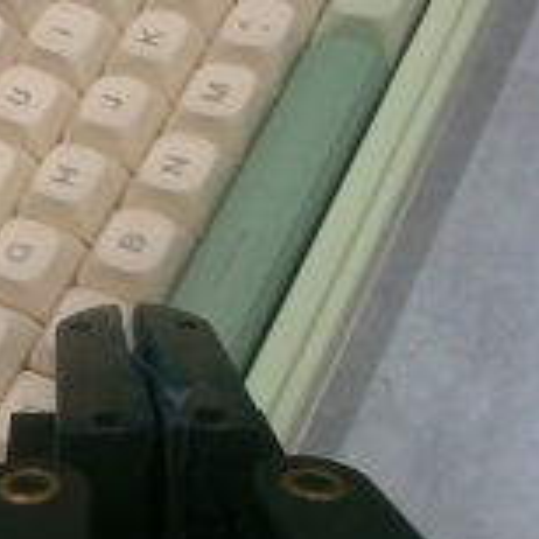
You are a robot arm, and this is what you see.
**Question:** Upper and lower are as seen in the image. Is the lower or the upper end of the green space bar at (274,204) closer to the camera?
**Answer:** Lower

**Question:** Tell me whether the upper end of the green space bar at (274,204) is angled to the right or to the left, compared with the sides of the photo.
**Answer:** Right

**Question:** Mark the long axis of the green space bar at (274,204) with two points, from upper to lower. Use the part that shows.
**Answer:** (364,41) and (196,345)

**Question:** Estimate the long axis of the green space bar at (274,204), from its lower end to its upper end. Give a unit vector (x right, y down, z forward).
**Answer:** (0.40, -0.77, 0.50)

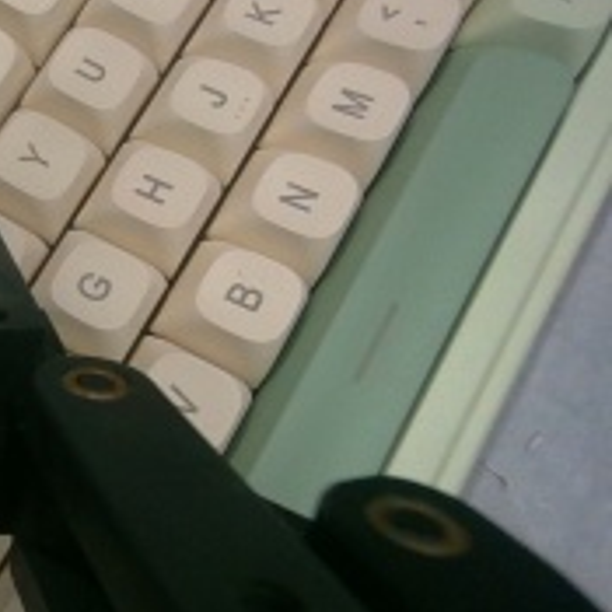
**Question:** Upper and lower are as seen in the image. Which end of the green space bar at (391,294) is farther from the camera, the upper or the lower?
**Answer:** Upper

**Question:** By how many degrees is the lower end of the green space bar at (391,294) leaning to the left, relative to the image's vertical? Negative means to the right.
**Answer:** 29

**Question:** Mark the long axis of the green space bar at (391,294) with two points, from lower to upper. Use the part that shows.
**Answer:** (276,501) and (528,50)

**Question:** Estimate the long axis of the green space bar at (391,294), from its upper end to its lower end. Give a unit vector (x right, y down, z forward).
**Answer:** (-0.40, 0.79, -0.46)

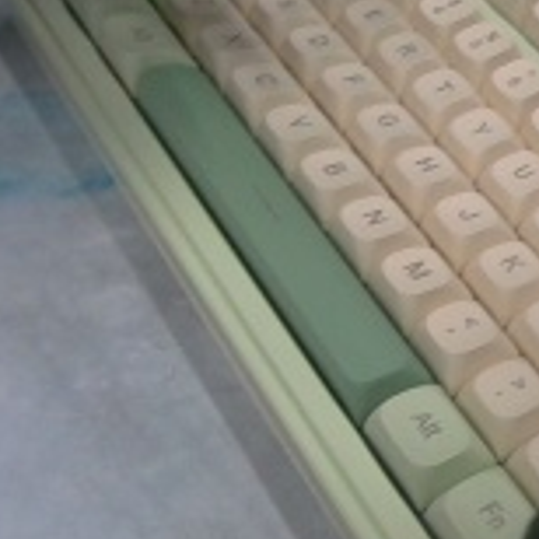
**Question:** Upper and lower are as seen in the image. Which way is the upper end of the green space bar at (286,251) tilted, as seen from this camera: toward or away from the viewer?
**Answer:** Away

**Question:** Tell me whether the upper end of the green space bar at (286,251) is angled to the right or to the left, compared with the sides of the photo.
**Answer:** Left

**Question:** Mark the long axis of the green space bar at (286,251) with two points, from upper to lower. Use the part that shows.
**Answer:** (155,68) and (395,404)

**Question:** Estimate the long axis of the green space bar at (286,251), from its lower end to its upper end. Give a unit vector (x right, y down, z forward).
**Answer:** (-0.38, -0.63, 0.68)

